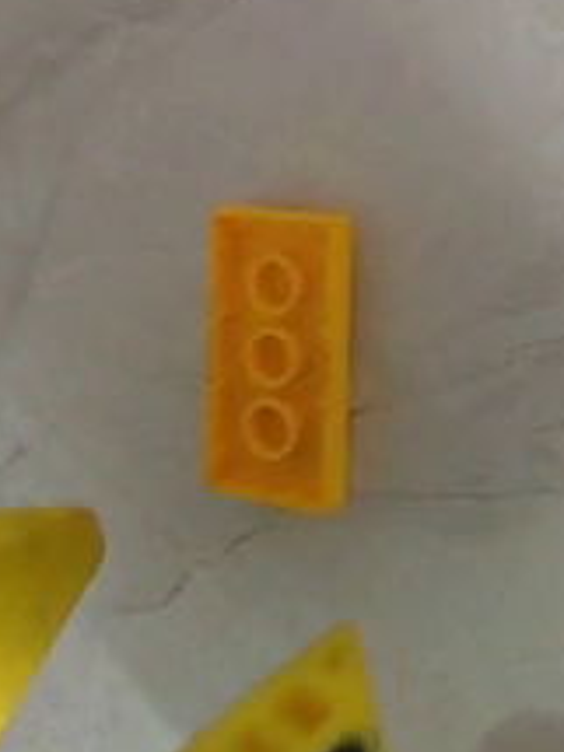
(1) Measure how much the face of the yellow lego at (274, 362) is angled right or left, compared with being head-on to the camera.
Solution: 33 degrees left
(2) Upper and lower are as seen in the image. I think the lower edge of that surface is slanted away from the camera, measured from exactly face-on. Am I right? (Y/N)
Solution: Y
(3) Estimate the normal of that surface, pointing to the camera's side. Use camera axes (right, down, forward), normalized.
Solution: (-0.52, 0.21, -0.83)
